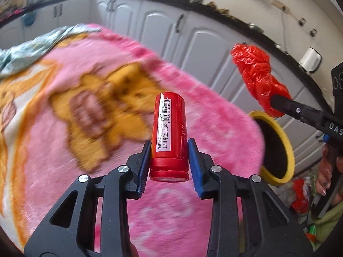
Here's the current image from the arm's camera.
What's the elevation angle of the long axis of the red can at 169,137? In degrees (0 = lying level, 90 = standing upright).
4°
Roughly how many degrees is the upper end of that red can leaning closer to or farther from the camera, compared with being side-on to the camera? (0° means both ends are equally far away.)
31° farther from the camera
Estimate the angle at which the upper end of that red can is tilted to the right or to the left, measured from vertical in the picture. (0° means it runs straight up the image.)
2° to the right
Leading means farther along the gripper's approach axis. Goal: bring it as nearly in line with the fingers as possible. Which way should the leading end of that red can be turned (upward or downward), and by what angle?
turn it 37° downward
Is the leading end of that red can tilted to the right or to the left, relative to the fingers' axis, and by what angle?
3° to the right
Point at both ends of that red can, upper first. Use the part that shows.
171,91 and 168,182
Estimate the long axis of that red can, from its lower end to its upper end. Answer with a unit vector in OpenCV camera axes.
(0.02, -0.86, 0.51)
